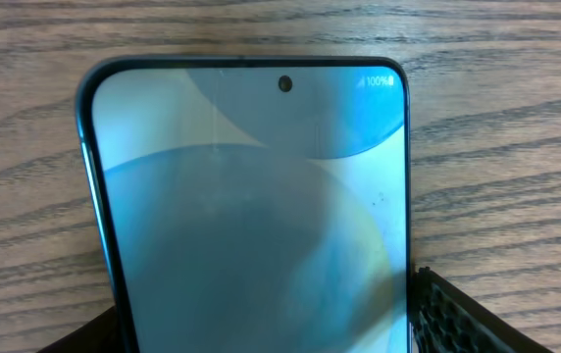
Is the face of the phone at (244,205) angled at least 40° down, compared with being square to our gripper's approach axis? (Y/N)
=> N
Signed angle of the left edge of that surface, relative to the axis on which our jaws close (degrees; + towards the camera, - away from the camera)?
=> 10
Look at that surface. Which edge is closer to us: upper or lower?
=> The upper edge
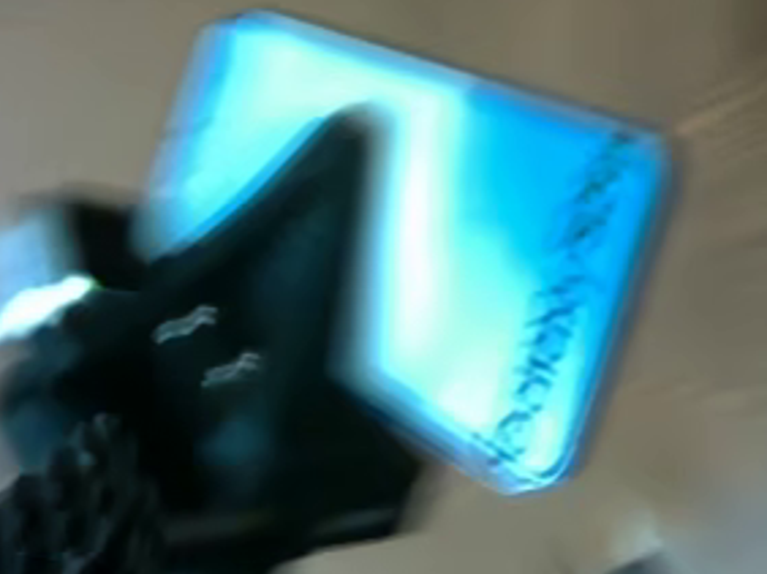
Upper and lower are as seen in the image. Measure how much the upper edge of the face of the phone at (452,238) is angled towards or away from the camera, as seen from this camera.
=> 3° away from the camera
